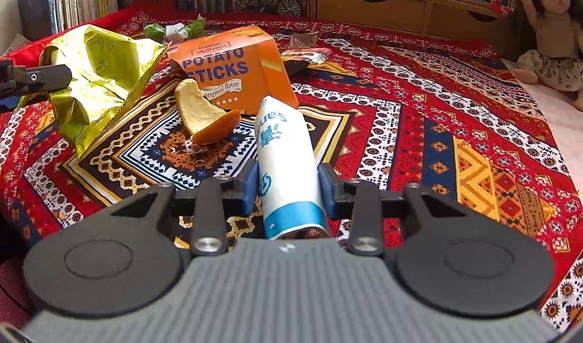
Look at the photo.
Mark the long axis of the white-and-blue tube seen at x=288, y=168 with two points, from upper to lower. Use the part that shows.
x=275, y=95 and x=301, y=241
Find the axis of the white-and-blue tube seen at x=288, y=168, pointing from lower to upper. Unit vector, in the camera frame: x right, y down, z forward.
(-0.14, -0.73, 0.68)
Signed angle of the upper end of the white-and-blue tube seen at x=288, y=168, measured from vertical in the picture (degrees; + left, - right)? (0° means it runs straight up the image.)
10
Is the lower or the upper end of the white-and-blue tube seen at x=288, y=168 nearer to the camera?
lower
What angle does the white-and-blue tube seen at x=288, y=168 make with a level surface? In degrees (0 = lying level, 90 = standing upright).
1°
